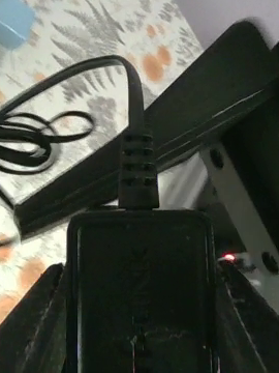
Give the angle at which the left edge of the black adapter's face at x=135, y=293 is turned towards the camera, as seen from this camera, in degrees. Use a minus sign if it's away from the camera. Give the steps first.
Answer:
Normal (right, down, forward): x=0.02, y=-0.09, z=-1.00
Result: 1
